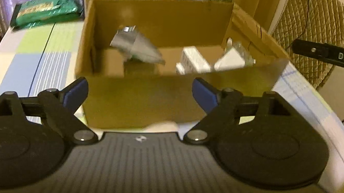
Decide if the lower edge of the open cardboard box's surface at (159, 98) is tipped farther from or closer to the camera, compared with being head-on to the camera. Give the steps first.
Normal (right, down, forward): [0.24, 0.79, -0.56]
Result: Farther from the camera.

